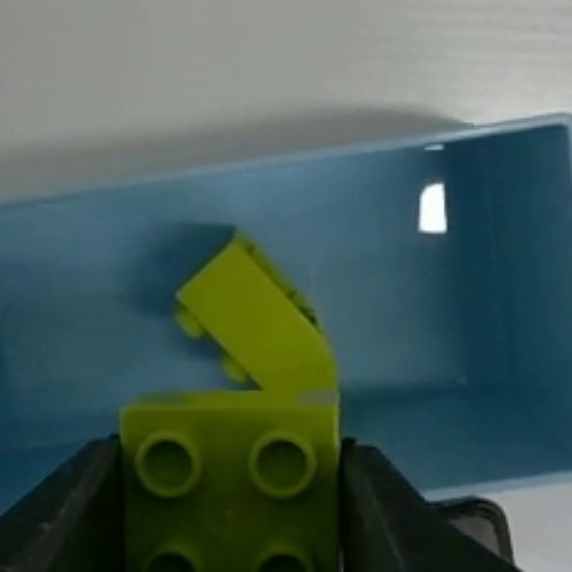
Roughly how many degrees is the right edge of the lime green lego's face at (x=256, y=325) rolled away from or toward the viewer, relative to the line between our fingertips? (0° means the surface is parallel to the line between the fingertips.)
away from the viewer by 1°

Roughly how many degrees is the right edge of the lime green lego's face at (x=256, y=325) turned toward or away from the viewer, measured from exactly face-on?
0°

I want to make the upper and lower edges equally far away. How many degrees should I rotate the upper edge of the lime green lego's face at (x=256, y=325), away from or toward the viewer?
turn it away from the viewer by 11°

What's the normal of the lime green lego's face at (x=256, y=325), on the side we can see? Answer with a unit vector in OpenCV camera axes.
x=0.03, y=0.15, z=-0.99

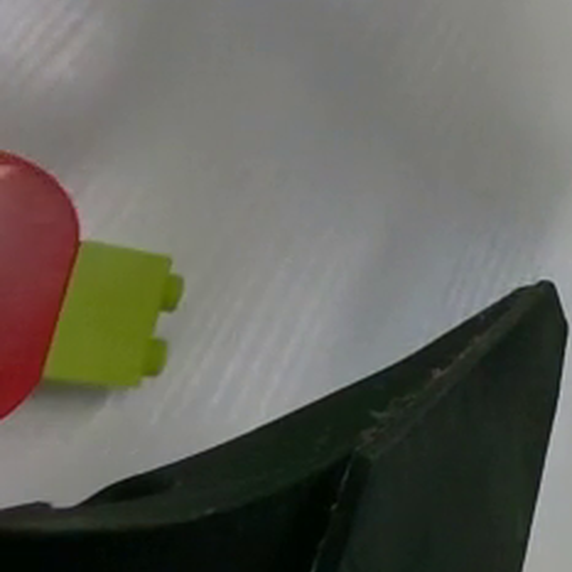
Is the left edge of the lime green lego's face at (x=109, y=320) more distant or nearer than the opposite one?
nearer

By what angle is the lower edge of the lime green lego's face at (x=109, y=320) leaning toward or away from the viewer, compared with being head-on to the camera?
toward the viewer by 4°

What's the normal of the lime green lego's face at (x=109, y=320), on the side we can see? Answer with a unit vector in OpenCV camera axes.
x=0.31, y=-0.10, z=-0.94

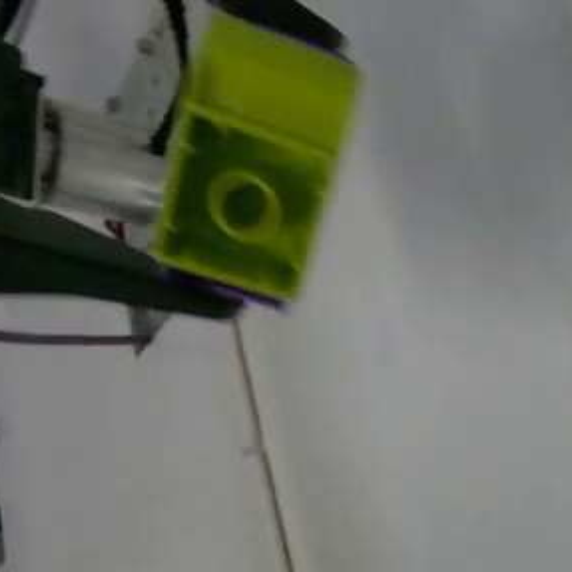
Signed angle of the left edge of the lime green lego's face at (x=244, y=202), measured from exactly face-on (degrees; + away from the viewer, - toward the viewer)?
6

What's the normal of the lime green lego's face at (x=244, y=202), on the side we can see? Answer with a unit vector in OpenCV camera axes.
x=-0.05, y=0.20, z=-0.98

